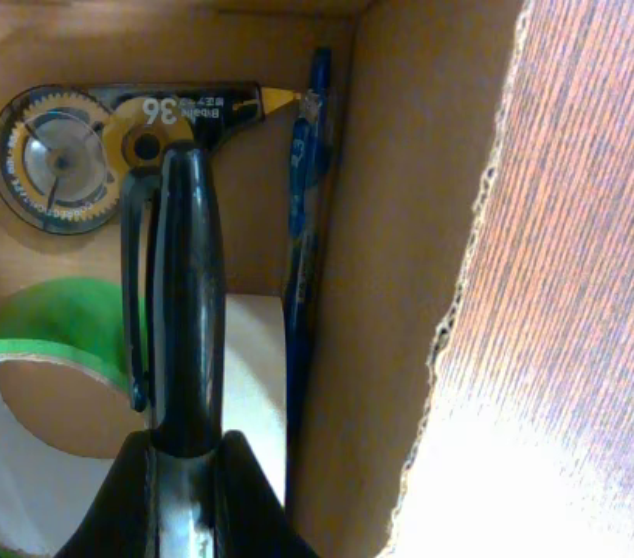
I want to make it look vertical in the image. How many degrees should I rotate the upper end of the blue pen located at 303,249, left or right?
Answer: turn it 3 degrees left
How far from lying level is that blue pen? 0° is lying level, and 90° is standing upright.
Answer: 3 degrees
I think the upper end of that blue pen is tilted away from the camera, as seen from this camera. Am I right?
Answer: no
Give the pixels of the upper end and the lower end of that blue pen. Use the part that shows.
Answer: 313,48 and 292,439
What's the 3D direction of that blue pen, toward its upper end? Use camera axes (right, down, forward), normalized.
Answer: x=0.06, y=-0.96, z=-0.28
